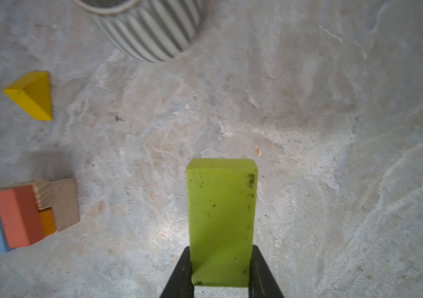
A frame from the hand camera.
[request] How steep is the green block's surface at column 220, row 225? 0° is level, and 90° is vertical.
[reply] 11 deg.
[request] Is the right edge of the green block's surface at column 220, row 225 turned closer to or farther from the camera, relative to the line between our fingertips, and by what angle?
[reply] 3 deg closer to the camera.
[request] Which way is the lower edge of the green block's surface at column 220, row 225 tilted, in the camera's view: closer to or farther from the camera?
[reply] Farther from the camera.
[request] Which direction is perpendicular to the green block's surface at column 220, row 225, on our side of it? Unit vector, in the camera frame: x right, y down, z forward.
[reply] x=-0.10, y=0.22, z=-0.97
